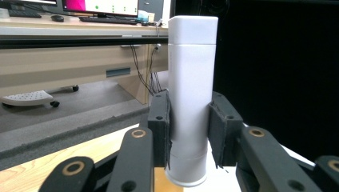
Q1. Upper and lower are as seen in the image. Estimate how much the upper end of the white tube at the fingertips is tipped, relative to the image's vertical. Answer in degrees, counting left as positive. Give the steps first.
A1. Ends: upper [192, 15]; lower [188, 187]
Result: -1

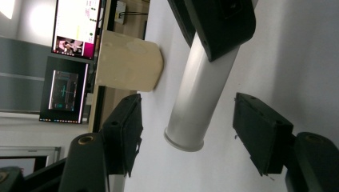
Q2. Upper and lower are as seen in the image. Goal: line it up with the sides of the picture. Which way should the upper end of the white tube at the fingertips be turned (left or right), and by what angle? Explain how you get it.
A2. Ends: upper [219, 40]; lower [178, 148]
Result: turn it 21° left

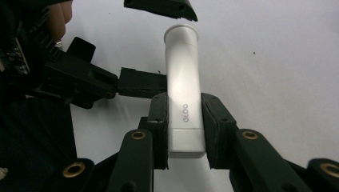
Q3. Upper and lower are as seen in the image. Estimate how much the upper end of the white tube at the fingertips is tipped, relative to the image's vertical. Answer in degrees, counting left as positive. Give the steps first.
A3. Ends: upper [180, 24]; lower [187, 158]
Result: 3

